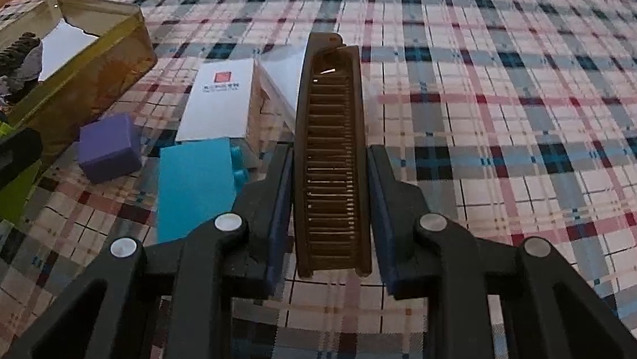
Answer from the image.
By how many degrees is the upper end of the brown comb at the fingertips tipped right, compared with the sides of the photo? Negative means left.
-1
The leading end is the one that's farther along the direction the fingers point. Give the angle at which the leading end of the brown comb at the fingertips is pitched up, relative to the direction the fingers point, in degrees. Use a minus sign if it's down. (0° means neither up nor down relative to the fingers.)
37
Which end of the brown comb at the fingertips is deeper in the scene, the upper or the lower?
upper
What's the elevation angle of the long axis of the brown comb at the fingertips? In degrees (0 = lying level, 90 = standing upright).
16 deg
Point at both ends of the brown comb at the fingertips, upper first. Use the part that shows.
(328, 32) and (332, 277)
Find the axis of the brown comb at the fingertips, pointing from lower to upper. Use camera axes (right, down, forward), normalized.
(0.00, -0.94, 0.33)
